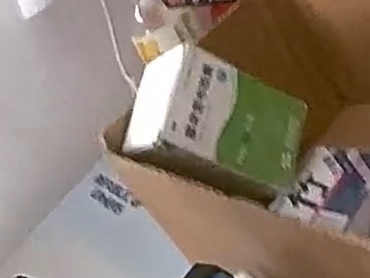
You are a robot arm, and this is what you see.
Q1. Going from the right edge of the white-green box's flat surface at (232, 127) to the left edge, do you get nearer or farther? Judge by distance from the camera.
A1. nearer

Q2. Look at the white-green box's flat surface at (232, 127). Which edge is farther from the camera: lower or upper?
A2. upper

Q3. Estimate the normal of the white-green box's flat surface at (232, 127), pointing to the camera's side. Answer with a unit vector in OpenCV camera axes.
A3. (0.44, -0.14, -0.89)

